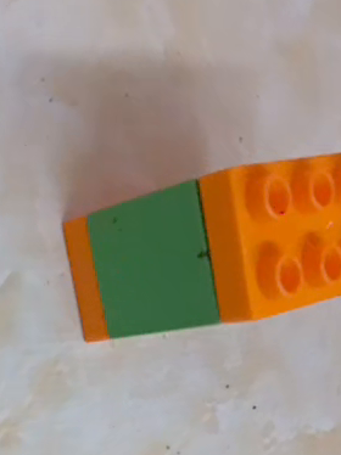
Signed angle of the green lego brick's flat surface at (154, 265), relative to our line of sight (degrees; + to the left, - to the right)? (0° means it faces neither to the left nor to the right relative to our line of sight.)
46
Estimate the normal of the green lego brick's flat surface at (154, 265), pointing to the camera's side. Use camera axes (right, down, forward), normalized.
x=-0.70, y=0.10, z=-0.71
